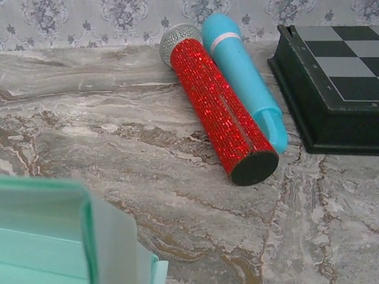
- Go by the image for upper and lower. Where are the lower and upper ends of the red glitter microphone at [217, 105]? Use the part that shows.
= [261, 180] and [171, 28]
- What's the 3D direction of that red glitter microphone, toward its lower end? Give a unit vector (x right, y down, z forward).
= [0.28, 0.64, -0.71]
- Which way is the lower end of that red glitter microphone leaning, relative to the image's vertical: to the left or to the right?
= Right.
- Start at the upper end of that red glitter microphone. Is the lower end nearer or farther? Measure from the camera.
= Nearer.
